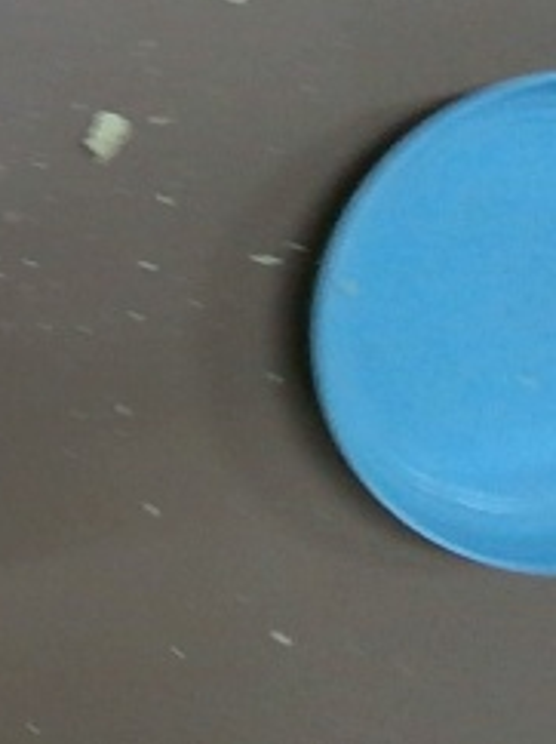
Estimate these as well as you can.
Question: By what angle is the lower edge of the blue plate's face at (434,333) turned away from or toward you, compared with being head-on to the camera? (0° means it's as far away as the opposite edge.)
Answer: 15 degrees away

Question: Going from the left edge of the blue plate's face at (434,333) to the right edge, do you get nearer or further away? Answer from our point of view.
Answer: further away

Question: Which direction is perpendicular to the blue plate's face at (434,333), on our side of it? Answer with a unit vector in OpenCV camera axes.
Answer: (0.51, 0.24, -0.83)

